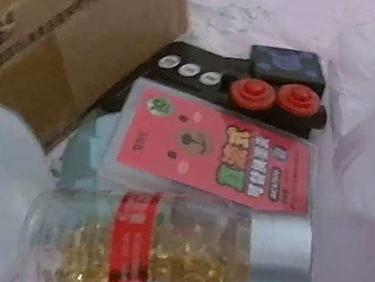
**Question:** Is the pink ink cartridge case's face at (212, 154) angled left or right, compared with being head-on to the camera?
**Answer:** Right.

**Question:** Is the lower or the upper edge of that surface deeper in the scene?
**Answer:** Upper.

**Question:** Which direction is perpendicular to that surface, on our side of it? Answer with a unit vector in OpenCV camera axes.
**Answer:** (0.28, -0.65, -0.71)

